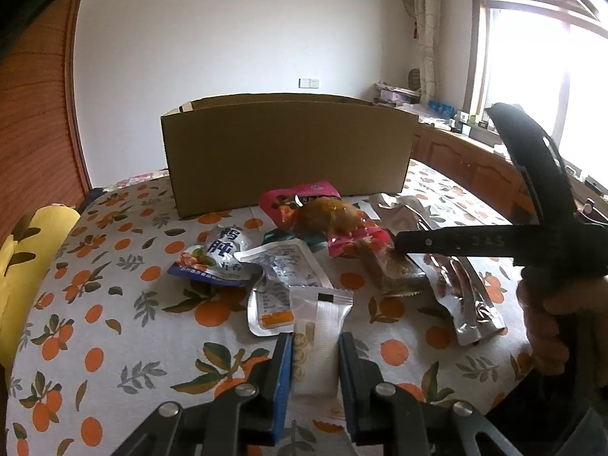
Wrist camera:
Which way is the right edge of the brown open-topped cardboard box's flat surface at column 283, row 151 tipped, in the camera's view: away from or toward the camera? away from the camera
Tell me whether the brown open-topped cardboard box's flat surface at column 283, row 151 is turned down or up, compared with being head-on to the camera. down
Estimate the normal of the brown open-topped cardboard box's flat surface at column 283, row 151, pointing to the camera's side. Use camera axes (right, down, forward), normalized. [0.30, 0.56, -0.77]
